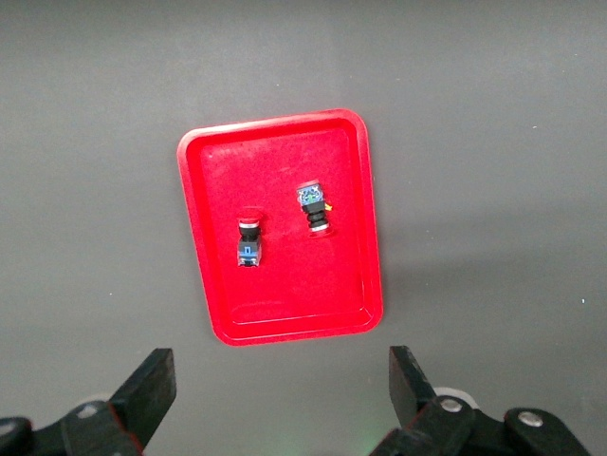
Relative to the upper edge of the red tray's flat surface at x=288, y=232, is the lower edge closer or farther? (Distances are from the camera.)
farther
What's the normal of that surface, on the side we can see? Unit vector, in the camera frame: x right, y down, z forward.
x=-0.02, y=0.22, z=-0.98
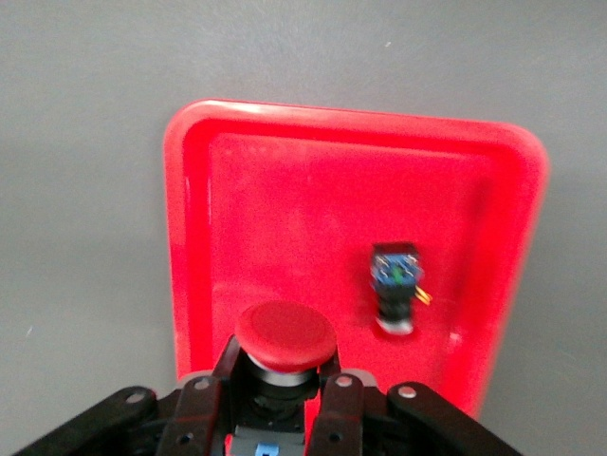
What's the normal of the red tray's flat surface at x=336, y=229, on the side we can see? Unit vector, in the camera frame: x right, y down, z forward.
x=-0.08, y=0.32, z=-0.94
